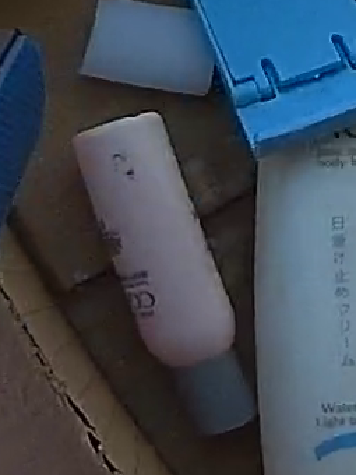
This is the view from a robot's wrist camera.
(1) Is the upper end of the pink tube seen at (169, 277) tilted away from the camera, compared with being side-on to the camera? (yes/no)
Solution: no
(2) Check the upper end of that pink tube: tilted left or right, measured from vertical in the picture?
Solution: left
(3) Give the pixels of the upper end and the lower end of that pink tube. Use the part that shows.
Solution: (117, 119) and (228, 433)
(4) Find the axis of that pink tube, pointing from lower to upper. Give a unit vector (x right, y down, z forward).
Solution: (-0.30, -0.94, -0.16)
